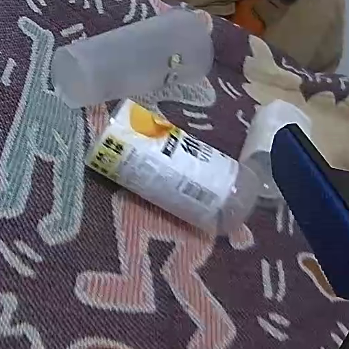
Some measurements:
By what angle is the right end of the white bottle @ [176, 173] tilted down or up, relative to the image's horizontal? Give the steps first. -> Ends: right [249, 215]; left [104, 128]
Result: down by 31°
